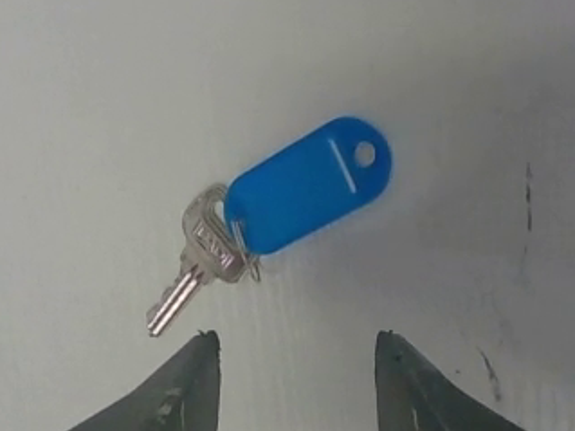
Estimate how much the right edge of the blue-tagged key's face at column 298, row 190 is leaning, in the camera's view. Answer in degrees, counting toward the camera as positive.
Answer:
26
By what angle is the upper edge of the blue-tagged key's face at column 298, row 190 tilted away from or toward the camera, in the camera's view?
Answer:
Toward the camera by 7°.
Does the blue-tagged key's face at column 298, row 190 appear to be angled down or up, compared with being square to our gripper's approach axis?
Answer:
Up.
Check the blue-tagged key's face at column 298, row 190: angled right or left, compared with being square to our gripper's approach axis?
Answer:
Left.
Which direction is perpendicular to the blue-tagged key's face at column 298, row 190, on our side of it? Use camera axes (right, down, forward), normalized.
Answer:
x=-0.45, y=0.14, z=-0.88
